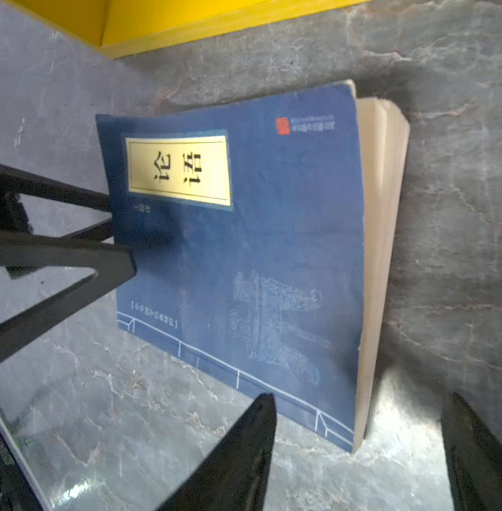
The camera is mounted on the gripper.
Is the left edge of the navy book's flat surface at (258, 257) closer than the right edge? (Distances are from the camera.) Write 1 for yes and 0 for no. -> 0
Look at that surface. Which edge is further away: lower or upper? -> Lower
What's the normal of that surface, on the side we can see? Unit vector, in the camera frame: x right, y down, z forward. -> (-0.73, 0.14, -0.67)
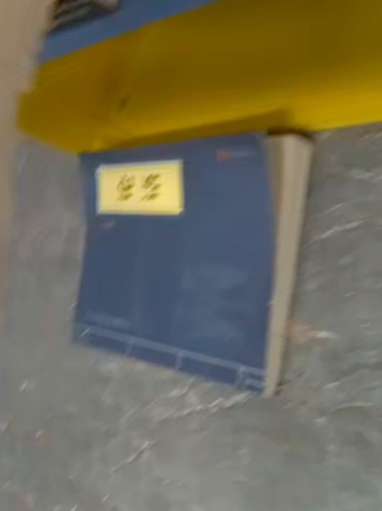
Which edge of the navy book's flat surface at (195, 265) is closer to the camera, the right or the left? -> Right
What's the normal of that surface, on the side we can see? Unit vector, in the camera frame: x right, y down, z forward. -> (-0.74, -0.08, -0.67)
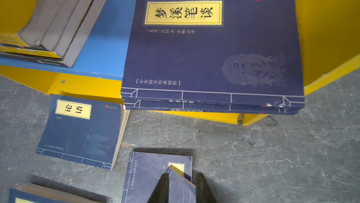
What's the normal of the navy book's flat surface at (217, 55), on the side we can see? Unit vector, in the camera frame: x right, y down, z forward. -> (-0.05, -0.30, -0.95)
